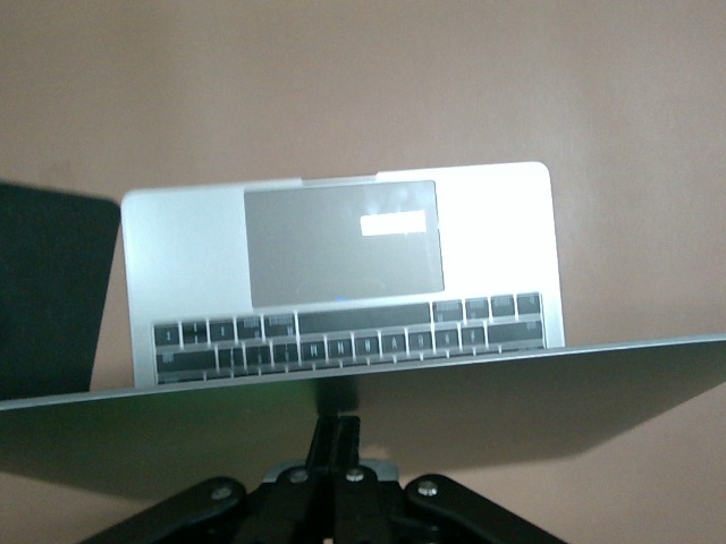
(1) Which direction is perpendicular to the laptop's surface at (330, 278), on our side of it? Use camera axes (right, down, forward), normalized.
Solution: x=0.04, y=-0.06, z=-1.00
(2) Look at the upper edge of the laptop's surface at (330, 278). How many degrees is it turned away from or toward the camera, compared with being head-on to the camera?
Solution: Away by 3°.
